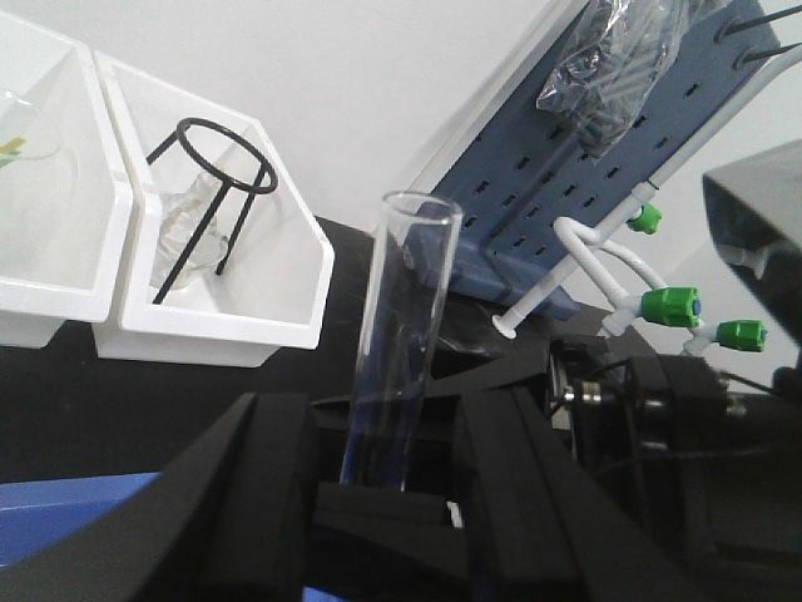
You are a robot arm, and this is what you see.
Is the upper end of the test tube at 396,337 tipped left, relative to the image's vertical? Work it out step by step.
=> Ends: upper 421,193; lower 370,488
Result: Nope
